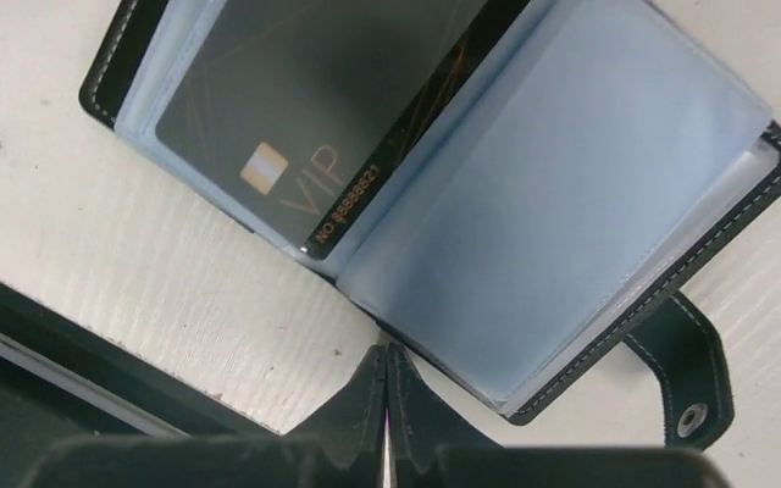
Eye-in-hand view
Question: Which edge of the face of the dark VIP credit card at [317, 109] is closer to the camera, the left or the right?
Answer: the right edge

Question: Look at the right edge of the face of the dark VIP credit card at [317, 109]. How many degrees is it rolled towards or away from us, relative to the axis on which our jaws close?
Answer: 5 degrees towards us

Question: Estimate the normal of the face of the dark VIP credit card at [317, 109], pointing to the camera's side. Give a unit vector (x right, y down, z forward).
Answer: x=-0.10, y=0.26, z=-0.96

